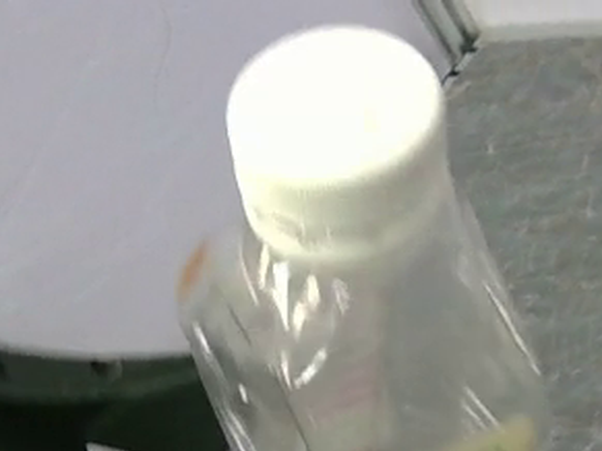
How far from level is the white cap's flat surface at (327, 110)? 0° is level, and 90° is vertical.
32°

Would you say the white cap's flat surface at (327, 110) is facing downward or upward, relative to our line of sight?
upward

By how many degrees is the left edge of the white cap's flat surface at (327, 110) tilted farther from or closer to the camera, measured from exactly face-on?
8° farther from the camera

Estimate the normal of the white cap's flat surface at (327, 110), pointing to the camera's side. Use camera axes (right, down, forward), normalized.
[-0.12, -0.63, -0.76]

